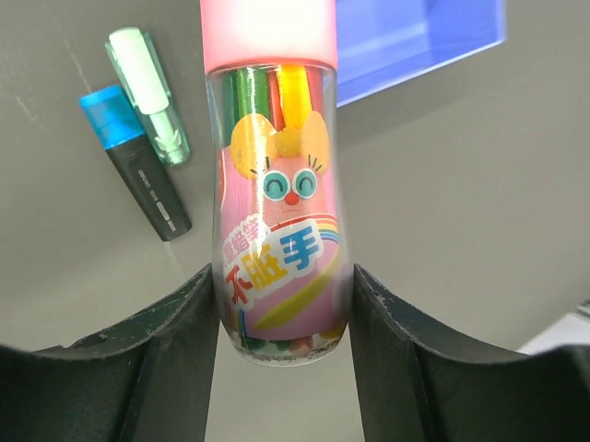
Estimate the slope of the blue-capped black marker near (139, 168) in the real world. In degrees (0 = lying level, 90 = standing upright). 1°
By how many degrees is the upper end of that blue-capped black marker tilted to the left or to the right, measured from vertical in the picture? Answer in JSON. {"direction": "left", "degrees": 30}
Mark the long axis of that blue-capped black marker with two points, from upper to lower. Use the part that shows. (96, 91) and (178, 236)
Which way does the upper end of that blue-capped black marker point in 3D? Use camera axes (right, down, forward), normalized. x=-0.34, y=-0.85, z=-0.41
